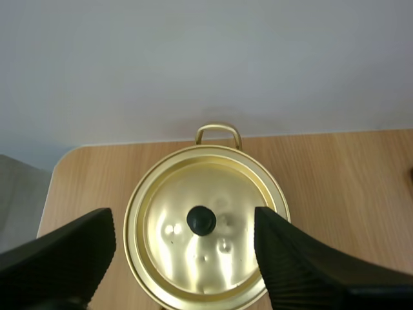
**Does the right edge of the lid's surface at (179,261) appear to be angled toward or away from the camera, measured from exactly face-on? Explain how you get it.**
Normal (right, down, forward): x=-0.14, y=-0.38, z=-0.91
Result: Toward

